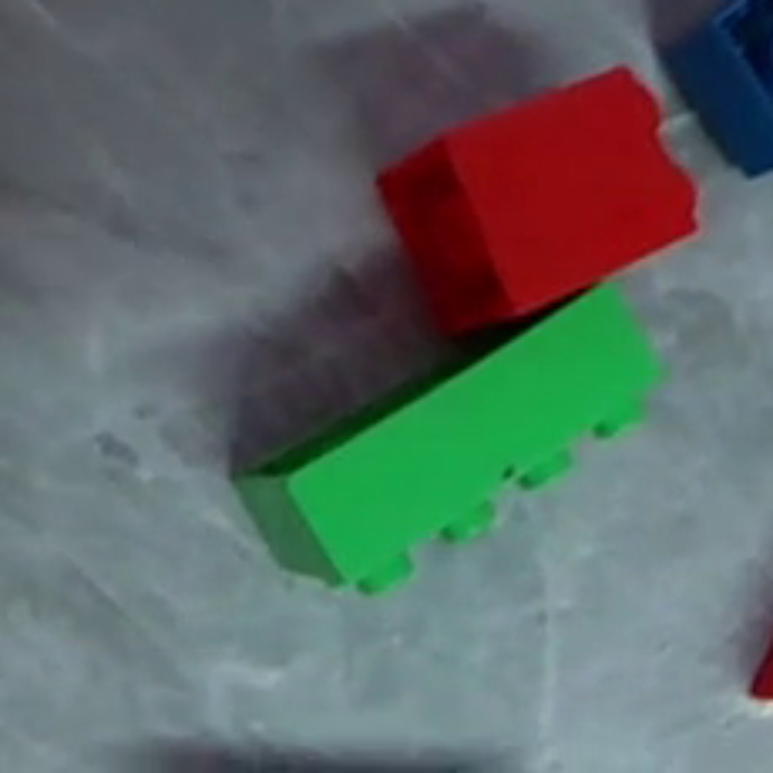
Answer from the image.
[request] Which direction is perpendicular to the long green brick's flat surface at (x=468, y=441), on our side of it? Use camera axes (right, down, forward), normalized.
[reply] x=0.35, y=-0.05, z=-0.93
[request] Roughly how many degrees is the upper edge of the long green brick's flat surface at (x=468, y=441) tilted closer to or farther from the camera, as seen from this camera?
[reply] Farther from the camera by 1°.
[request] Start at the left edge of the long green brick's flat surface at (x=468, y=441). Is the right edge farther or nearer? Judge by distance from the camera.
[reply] Farther.
